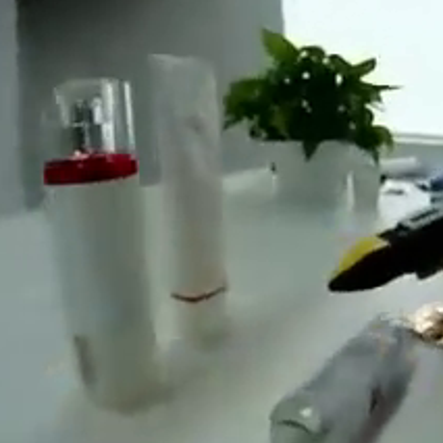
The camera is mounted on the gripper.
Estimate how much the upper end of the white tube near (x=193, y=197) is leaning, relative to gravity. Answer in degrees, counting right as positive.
-1

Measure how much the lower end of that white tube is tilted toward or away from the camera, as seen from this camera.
Away by 5°

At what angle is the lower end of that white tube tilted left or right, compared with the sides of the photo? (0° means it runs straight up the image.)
Right by 4°

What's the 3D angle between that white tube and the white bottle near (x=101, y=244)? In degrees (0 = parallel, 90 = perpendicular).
2°

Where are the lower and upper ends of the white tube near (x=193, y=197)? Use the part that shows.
(x=203, y=342) and (x=184, y=52)

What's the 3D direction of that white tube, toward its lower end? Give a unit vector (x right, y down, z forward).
x=0.05, y=0.99, z=0.14

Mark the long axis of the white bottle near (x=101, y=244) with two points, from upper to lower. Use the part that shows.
(x=83, y=79) and (x=129, y=408)

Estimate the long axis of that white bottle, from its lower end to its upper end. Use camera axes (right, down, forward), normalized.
x=-0.09, y=-0.99, z=-0.13

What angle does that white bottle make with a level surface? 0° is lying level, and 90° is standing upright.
86°

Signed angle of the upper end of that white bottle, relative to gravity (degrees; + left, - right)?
2

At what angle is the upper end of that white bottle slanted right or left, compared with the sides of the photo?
Left by 8°

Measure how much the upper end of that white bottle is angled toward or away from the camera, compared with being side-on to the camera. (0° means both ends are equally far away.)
Toward by 10°

